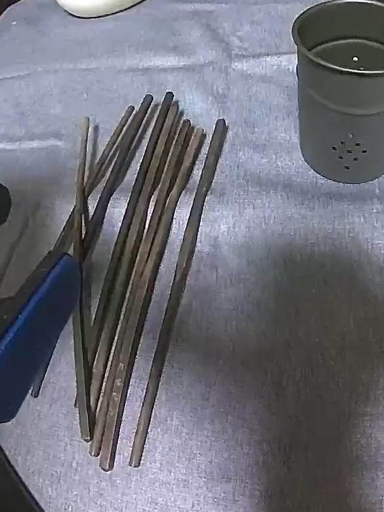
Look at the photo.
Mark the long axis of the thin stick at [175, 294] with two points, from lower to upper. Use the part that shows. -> [133, 467] and [222, 118]
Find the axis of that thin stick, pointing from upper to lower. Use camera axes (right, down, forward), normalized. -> (-0.23, 0.89, -0.40)
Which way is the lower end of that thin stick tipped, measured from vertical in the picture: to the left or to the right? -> Left.
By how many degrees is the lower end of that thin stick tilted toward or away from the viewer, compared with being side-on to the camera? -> 22° toward.
